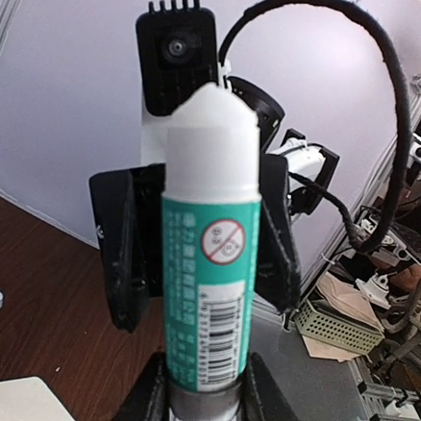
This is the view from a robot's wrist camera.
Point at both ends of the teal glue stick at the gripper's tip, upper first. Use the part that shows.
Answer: (210, 84) and (207, 392)
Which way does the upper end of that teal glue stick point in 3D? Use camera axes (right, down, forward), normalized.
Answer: [0.01, -0.98, -0.19]
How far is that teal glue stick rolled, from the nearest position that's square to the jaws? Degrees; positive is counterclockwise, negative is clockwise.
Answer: 0
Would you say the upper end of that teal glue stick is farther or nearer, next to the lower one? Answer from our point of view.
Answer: nearer
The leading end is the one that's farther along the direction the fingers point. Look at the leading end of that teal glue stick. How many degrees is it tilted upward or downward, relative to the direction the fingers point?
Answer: 75° upward
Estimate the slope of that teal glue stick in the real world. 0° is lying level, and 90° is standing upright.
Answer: 62°
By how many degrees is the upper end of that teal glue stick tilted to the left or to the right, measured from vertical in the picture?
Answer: 1° to the right
